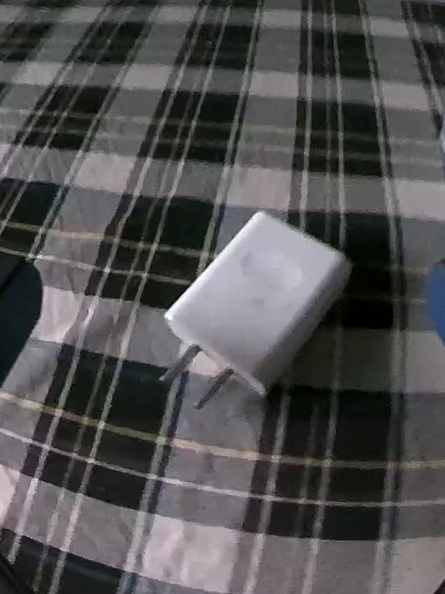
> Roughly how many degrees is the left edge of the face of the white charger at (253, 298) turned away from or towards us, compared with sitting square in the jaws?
9 deg away from us
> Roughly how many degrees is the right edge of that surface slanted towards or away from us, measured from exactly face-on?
7 deg towards us
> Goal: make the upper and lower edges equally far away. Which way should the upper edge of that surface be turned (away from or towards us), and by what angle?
turn it 24 deg towards us
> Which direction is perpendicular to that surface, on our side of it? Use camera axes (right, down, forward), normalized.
[-0.17, -0.40, -0.90]
